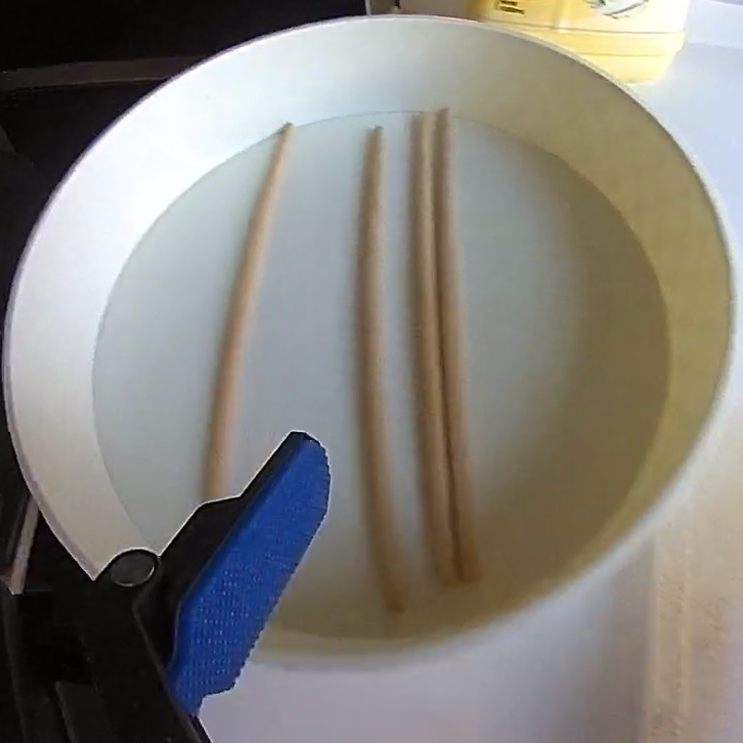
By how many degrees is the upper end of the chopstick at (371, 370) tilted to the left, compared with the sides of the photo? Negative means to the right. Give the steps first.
Ends: upper (374, 126); lower (390, 612)
Result: 2
